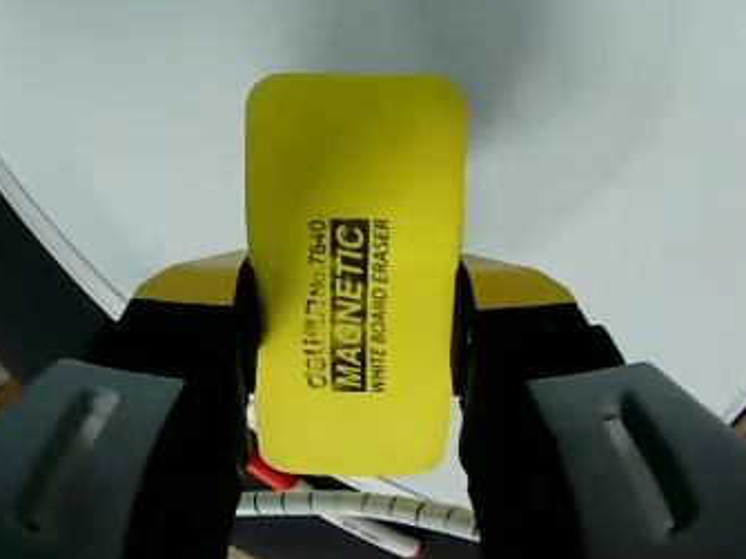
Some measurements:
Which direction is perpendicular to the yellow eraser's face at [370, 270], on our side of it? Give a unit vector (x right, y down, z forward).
x=0.05, y=0.30, z=-0.95
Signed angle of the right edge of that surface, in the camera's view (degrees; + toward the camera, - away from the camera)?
-3
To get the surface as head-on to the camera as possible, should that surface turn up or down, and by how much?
turn it up by 16°
